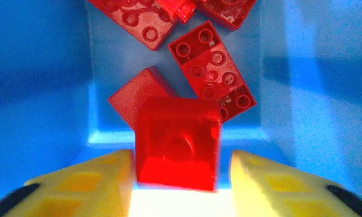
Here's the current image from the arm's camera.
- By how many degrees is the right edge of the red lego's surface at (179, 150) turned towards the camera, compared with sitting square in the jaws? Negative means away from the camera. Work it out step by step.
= Normal (right, down, forward): x=-0.08, y=0.20, z=-0.98
Line between the fingertips: x=1.00, y=0.01, z=0.00
Result: 4
